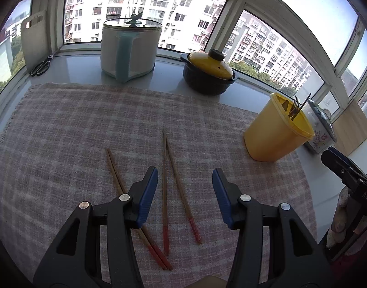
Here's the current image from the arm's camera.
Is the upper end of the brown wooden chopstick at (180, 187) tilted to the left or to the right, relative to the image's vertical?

left

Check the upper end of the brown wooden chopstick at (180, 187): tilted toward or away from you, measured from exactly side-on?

away

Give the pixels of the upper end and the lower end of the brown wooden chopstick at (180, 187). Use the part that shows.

(163, 129) and (199, 244)

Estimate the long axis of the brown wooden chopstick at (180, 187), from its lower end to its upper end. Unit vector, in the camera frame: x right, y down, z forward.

(-0.29, -0.85, 0.43)

